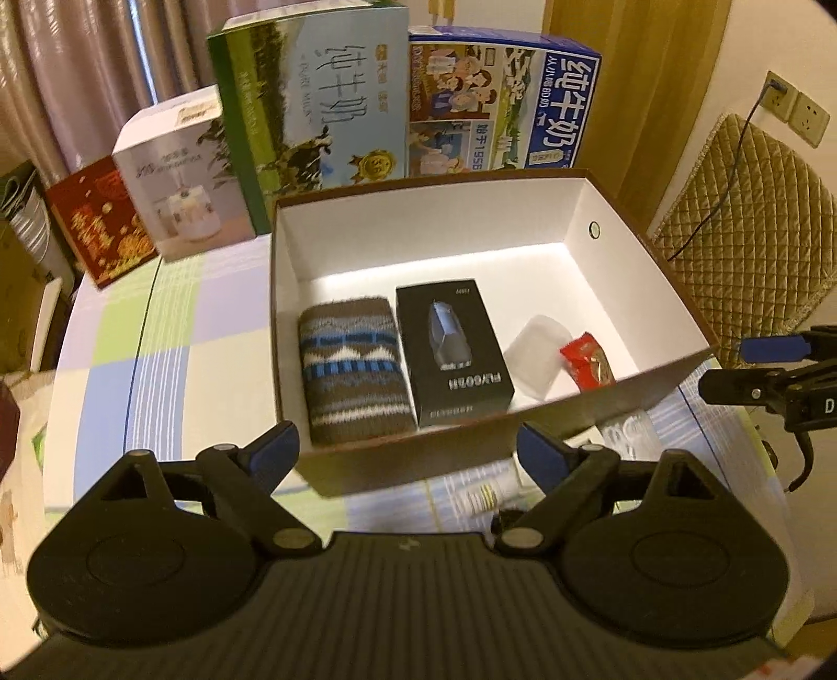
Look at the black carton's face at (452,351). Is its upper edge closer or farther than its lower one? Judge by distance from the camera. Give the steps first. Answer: Normal (right, down, forward): x=0.04, y=-0.55, z=-0.83
Result: Farther
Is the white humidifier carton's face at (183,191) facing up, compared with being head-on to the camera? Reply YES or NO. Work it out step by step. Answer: Normal (right, down, forward): x=0.33, y=0.80, z=-0.51
Result: NO
